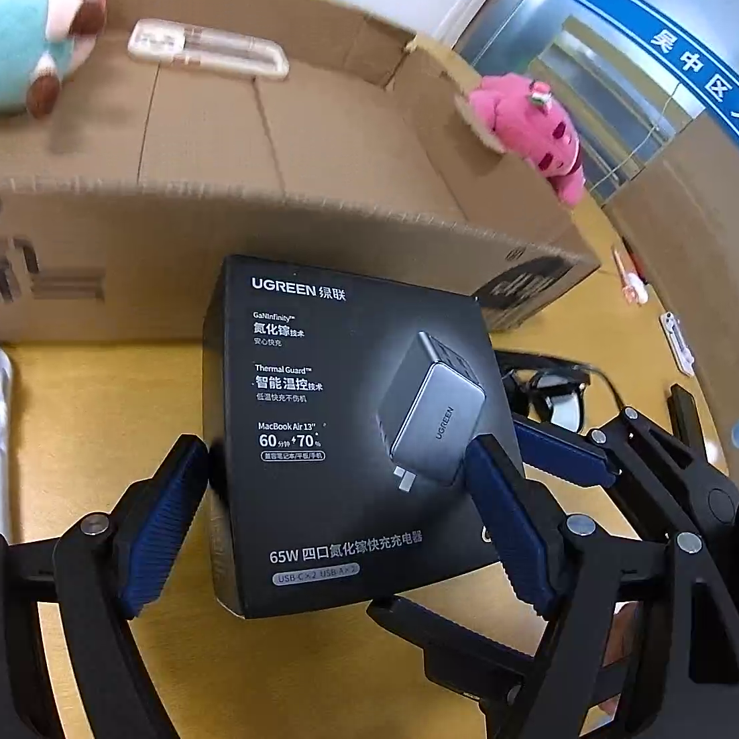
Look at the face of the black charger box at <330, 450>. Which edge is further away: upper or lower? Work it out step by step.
Normal (right, down, forward): x=0.47, y=-0.35, z=-0.81
Result: The upper edge

